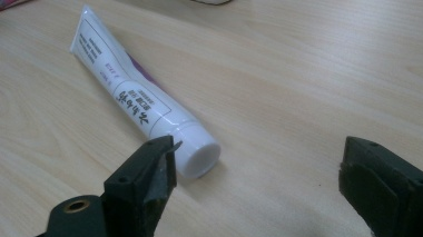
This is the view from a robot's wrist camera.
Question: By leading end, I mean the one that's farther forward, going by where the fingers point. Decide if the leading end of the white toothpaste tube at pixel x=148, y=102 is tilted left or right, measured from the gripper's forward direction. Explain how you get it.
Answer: Ends: upper x=67, y=18; lower x=212, y=167
Axis, lower to upper (right, down, forward): (-0.62, -0.55, 0.56)
Fingers: (0.09, -0.25, 0.96)
Result: Left.

